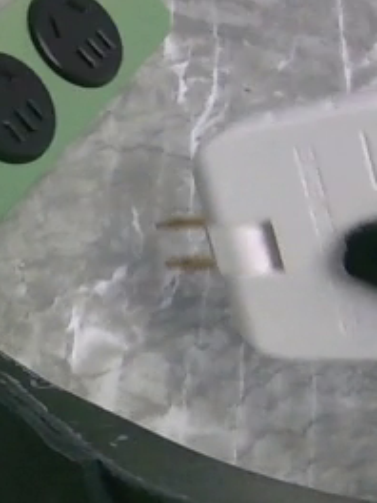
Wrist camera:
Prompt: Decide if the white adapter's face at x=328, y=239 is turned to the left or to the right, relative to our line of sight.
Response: Left

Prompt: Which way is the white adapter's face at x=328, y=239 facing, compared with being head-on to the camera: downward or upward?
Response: Down

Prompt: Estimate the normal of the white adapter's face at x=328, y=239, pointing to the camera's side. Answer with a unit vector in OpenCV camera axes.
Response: [-0.30, 0.33, -0.90]

